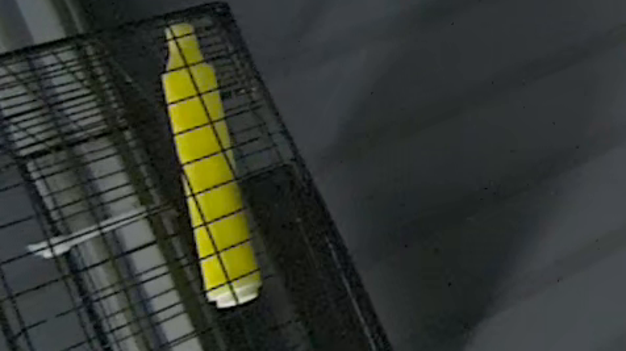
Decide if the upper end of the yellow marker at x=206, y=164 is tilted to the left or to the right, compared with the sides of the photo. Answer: left
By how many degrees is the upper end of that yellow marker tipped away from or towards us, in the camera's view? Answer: 15 degrees away
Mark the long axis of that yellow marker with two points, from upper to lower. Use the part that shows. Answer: x=177, y=22 and x=235, y=305
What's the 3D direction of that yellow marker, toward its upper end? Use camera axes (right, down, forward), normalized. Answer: [-0.23, -0.94, 0.24]
